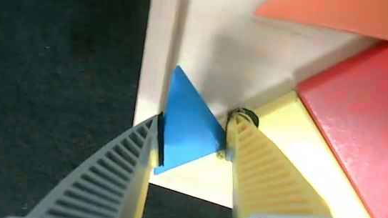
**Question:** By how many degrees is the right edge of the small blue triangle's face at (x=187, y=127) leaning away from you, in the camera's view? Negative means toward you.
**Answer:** -4

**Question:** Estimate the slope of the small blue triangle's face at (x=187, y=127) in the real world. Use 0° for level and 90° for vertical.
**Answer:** 16°.

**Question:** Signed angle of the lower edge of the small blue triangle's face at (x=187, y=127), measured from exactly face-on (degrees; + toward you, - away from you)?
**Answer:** -16

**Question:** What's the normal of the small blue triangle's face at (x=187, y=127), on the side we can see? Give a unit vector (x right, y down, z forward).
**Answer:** [-0.04, 0.22, -0.98]

